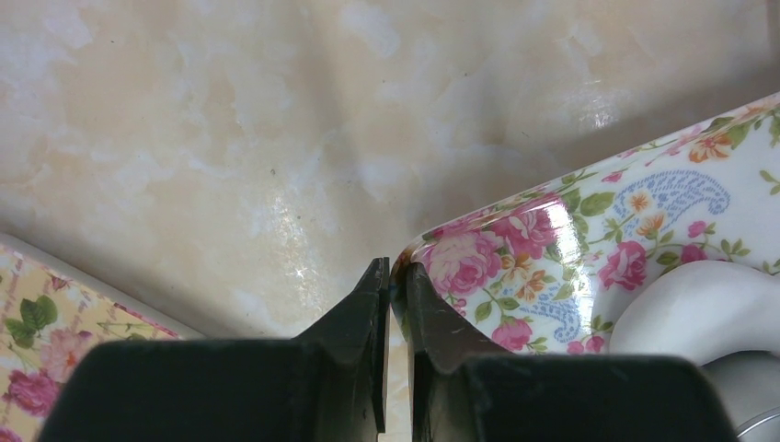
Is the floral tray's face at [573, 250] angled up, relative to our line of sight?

No.

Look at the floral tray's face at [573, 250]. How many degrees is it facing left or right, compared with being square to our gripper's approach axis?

Left by 7 deg.

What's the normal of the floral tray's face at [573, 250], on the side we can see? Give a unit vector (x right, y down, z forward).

[-0.11, 0.20, -0.97]

